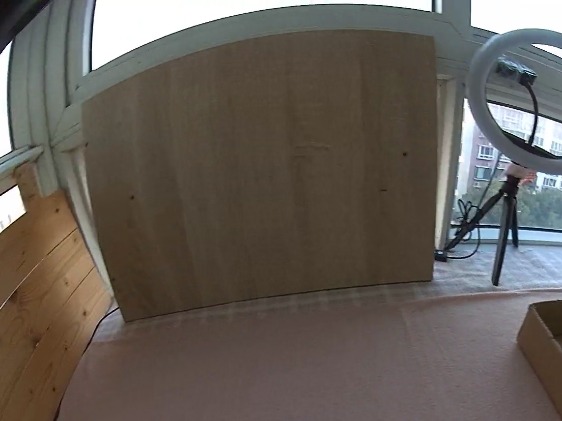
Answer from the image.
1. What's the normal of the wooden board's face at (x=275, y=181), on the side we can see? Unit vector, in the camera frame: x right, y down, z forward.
(-0.09, 0.16, -0.98)
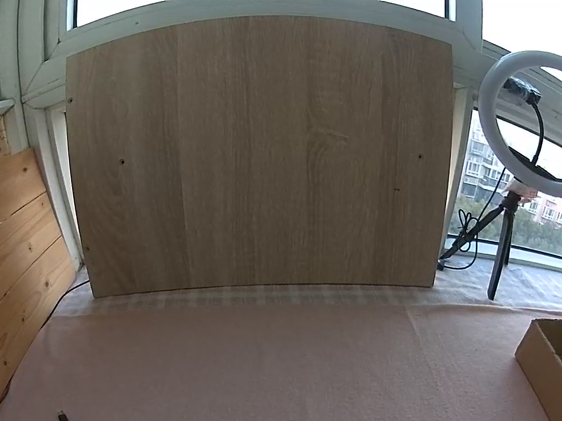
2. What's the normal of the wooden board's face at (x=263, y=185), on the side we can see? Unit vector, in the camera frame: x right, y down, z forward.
(0.04, 0.16, -0.99)
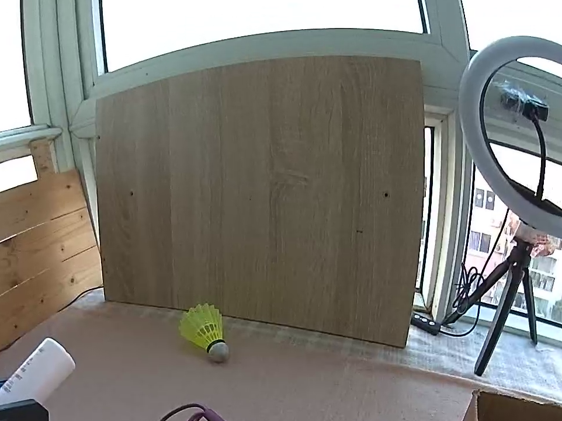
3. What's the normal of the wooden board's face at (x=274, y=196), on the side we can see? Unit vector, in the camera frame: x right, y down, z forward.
(-0.32, 0.00, -0.95)
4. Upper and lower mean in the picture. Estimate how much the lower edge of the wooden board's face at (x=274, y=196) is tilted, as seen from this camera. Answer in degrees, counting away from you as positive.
-2
